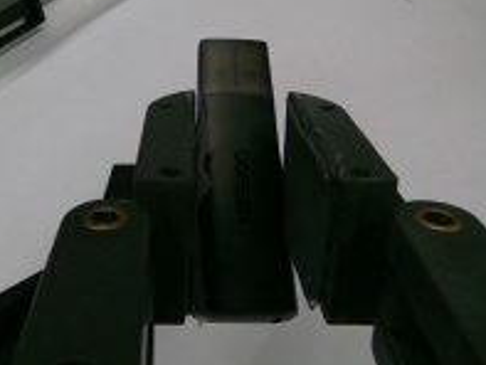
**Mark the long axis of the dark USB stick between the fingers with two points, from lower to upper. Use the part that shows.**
247,322 and 231,38

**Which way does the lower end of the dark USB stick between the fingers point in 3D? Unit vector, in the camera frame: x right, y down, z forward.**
(0.05, 0.88, -0.47)

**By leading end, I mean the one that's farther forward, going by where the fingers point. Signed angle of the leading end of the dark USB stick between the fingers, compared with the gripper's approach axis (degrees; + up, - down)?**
39

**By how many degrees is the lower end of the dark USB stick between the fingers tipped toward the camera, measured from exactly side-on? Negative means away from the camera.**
31

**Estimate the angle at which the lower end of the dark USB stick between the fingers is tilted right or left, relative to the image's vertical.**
Right by 3 degrees.

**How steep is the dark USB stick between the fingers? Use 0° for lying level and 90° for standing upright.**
3 degrees.

